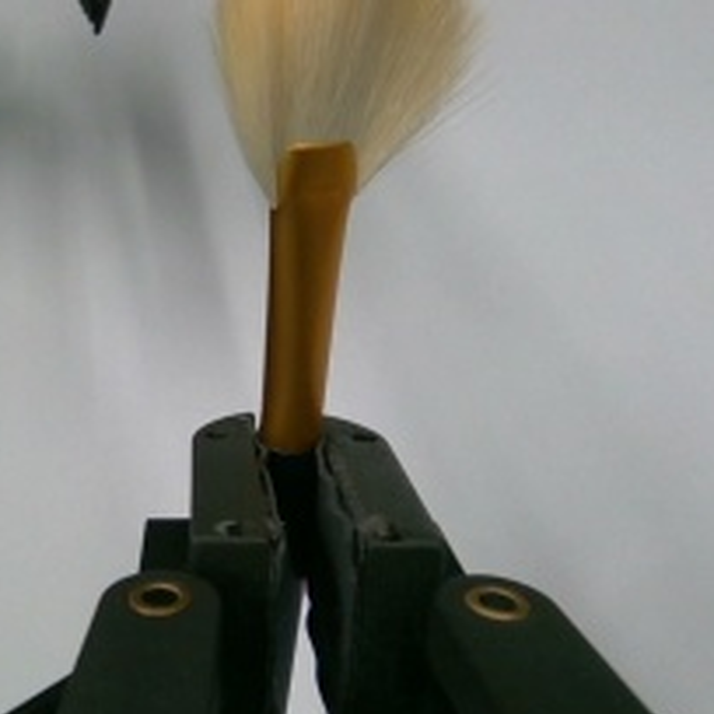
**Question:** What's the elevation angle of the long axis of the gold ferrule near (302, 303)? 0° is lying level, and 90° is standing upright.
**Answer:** 66°.

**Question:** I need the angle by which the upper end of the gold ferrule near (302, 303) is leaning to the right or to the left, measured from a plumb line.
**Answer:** 13° right.

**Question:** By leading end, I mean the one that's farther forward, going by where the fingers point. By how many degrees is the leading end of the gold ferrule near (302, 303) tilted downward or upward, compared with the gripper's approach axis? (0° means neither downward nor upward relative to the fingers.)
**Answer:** 72° down.

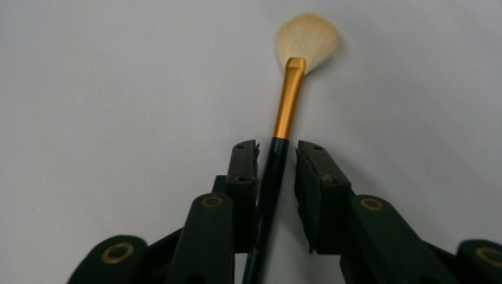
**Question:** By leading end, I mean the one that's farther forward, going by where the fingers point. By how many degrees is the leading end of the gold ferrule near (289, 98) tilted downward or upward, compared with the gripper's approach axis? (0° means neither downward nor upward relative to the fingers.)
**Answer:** 67° up.

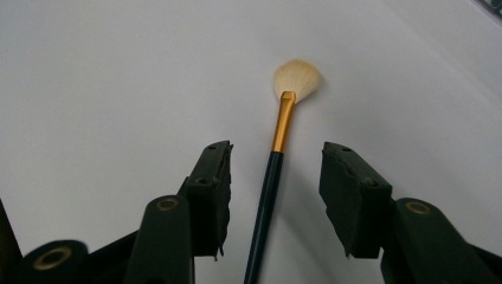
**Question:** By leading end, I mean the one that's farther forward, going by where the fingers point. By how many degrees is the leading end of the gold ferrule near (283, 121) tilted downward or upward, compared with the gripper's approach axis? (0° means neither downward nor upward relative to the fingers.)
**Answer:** 59° up.

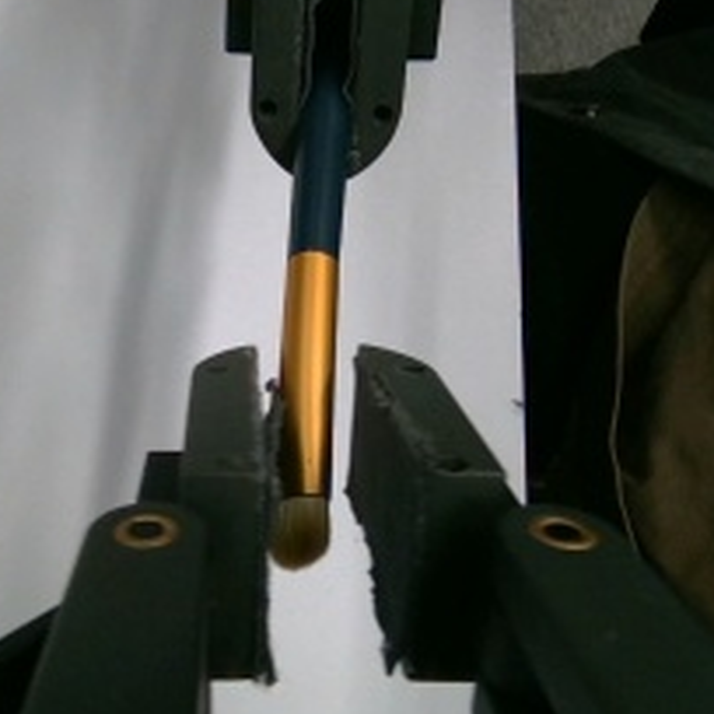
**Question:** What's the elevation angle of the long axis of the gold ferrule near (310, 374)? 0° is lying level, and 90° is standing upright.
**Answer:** 8°.

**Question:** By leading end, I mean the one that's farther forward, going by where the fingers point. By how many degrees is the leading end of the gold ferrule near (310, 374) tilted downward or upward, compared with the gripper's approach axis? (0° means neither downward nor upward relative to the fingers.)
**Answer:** 67° up.

